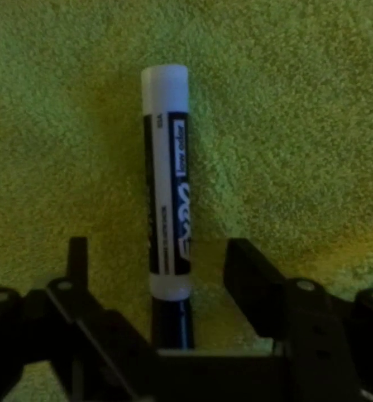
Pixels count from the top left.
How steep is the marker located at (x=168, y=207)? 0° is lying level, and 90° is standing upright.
3 degrees.

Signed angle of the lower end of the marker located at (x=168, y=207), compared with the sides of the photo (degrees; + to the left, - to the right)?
-2

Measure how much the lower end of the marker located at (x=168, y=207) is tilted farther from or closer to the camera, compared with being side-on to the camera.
5 degrees farther from the camera.

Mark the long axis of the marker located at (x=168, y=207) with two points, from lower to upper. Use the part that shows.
(x=175, y=351) and (x=162, y=65)

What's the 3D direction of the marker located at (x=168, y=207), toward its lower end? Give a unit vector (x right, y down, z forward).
x=0.04, y=1.00, z=0.06

